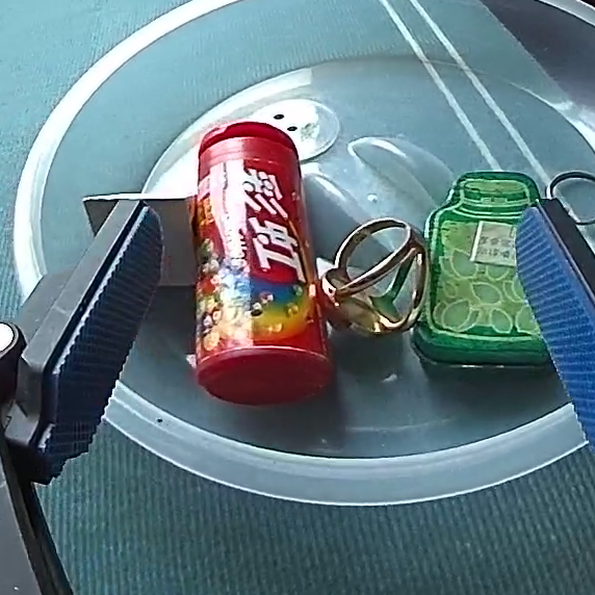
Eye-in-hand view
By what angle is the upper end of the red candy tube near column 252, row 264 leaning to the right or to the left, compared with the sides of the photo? 5 deg to the left
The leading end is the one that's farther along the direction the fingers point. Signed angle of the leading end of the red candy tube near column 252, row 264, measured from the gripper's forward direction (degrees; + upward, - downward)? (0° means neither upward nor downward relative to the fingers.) 20
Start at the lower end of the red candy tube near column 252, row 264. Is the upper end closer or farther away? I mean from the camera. Farther away
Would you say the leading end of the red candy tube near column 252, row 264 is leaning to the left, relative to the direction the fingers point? Yes
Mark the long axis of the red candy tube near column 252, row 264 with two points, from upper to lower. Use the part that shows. column 242, row 121 and column 265, row 405
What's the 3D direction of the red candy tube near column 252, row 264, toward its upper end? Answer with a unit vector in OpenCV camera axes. [-0.11, -0.84, 0.53]
